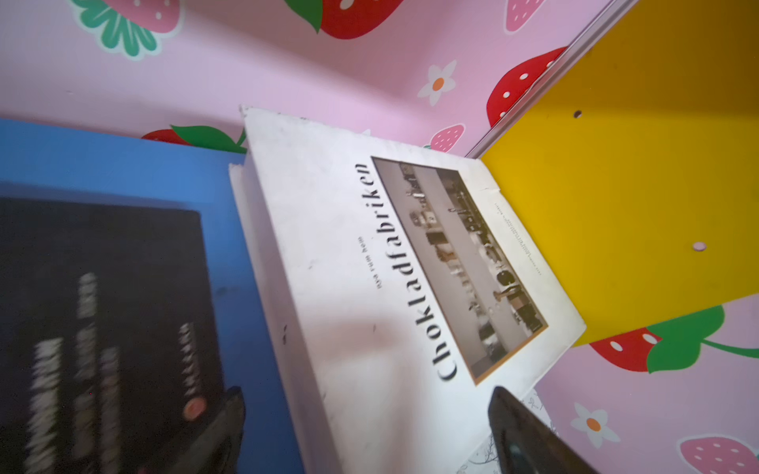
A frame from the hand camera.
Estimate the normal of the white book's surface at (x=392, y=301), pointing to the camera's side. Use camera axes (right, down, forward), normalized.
x=0.55, y=-0.51, z=-0.66

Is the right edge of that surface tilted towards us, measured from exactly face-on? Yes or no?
no

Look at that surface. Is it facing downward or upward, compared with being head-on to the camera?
up

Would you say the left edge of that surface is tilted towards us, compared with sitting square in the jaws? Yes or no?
yes

